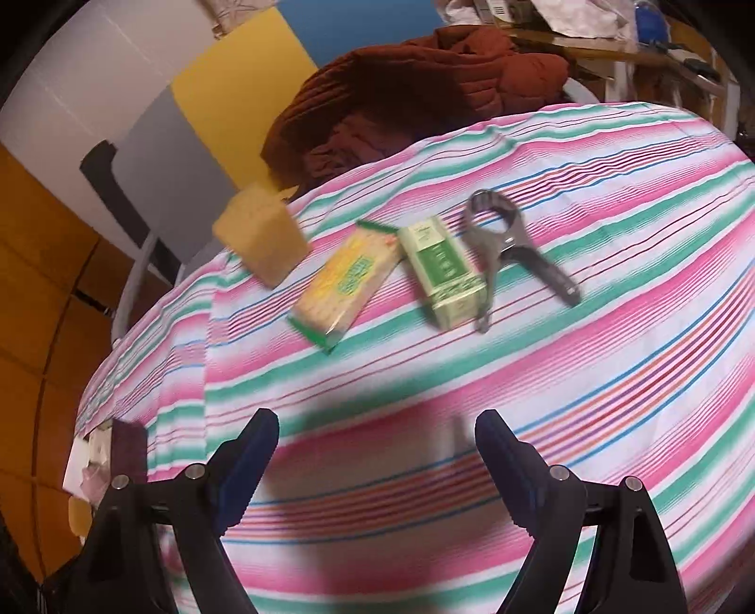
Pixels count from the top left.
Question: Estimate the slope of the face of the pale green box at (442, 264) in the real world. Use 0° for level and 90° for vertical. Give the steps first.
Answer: Normal (right, down, forward): (-0.34, -0.49, -0.81)
Up: (-0.35, -0.50, -0.79)
Result: 1°.

